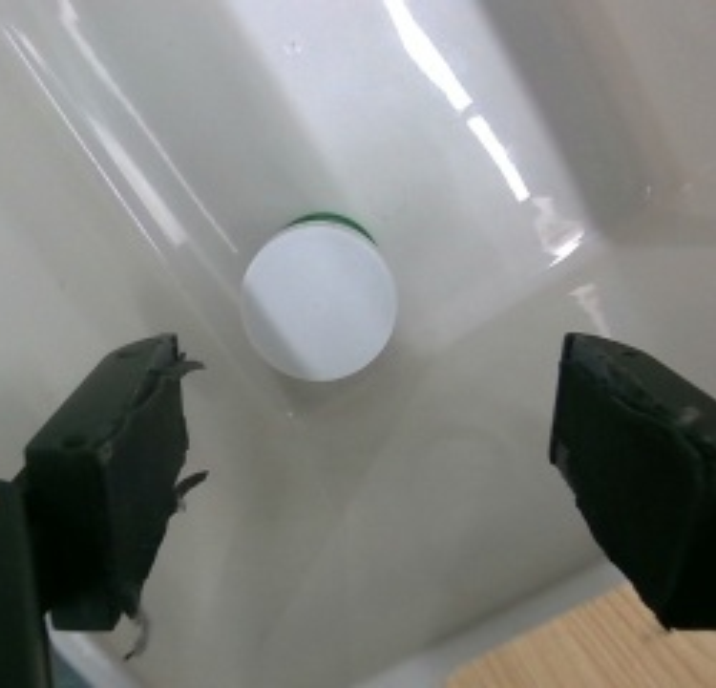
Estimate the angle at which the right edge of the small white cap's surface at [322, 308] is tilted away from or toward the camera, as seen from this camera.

4 degrees toward the camera

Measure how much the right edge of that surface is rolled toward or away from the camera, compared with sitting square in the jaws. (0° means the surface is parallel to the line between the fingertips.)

4 degrees toward the camera

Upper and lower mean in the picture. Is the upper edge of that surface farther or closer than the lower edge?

Closer

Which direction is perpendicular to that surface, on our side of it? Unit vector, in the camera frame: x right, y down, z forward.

x=-0.01, y=0.22, z=-0.97

